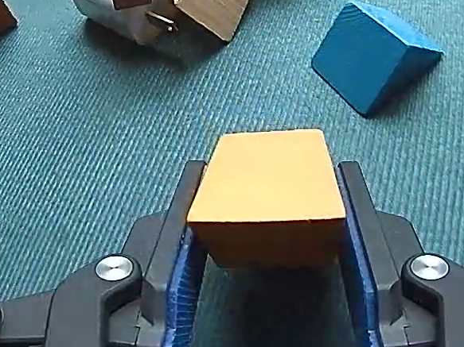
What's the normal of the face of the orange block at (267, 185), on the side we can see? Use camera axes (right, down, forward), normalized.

x=-0.08, y=-0.87, z=-0.48

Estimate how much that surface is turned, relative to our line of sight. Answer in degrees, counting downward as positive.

-59

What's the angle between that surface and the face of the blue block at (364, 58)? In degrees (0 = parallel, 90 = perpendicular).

72°

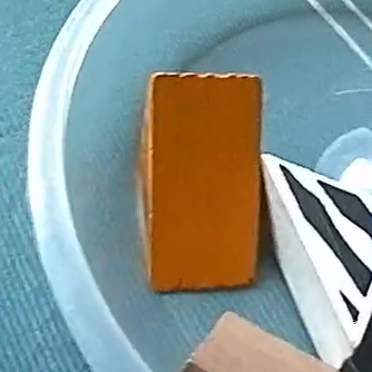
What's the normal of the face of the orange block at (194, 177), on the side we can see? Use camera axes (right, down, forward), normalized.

x=0.10, y=0.23, z=-0.97

